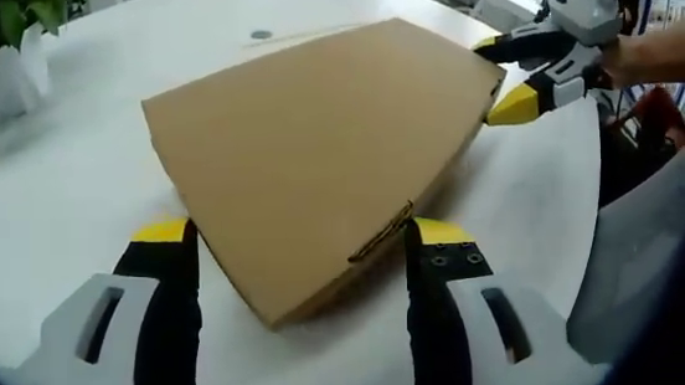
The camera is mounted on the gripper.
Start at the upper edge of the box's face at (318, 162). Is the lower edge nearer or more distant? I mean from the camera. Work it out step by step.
Normal (right, down, forward): [0.16, -0.53, -0.83]
Result: nearer
